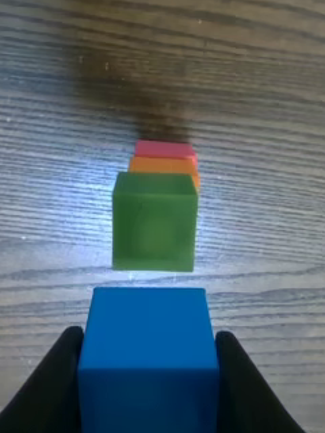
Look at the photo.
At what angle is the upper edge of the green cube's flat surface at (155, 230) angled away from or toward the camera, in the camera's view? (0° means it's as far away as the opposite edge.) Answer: 22° toward
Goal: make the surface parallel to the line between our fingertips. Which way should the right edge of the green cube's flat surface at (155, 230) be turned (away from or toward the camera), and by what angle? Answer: Turn it 1° away from the camera
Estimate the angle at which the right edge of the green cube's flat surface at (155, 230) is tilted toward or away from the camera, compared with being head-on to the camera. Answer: 1° toward
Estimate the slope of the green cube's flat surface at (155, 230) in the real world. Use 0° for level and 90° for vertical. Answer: 3°
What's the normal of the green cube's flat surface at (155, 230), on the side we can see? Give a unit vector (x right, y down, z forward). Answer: (-0.01, 0.34, -0.94)
